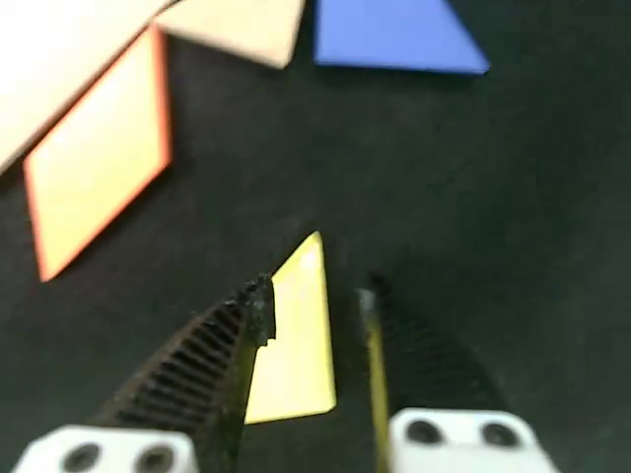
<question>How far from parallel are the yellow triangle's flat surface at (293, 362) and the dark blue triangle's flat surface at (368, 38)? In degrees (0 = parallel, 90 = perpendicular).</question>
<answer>2°.</answer>
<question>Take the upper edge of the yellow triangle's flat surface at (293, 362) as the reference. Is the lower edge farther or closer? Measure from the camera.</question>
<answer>Farther.</answer>
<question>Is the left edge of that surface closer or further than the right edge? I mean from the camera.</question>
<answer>Closer.</answer>
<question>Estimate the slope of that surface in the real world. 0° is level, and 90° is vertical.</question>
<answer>0°.</answer>
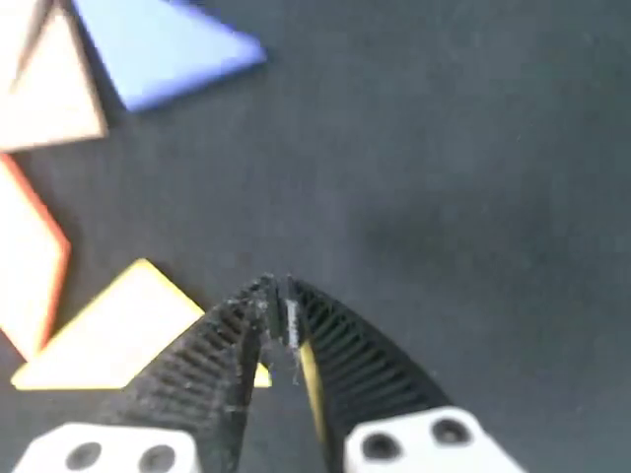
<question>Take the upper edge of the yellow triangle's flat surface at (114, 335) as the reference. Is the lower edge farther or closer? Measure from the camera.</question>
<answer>Farther.</answer>
